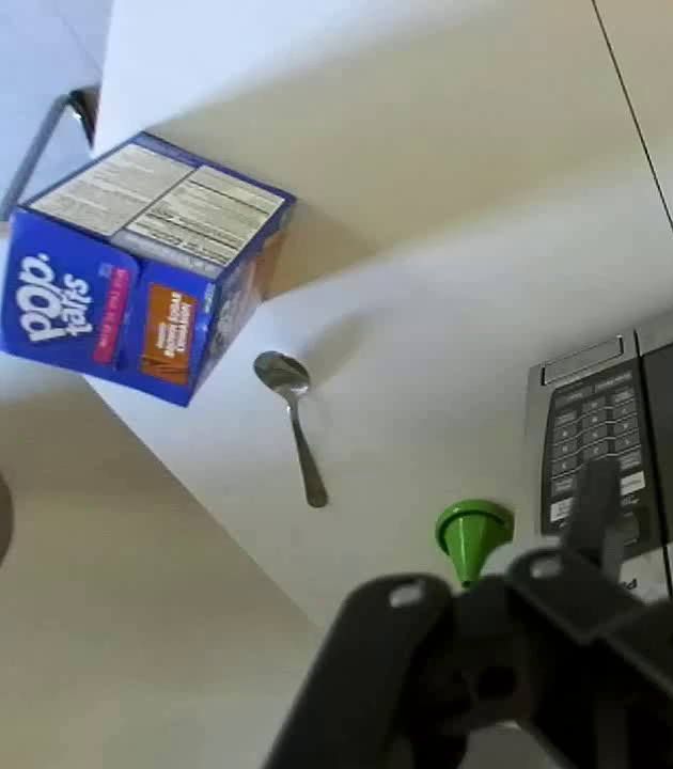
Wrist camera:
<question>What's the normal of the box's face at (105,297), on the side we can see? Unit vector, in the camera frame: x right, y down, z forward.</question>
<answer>(-0.21, 0.56, -0.80)</answer>
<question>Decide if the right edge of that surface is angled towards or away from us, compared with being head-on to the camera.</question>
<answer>Towards.</answer>
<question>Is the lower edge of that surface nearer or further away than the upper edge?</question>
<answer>Further away.</answer>
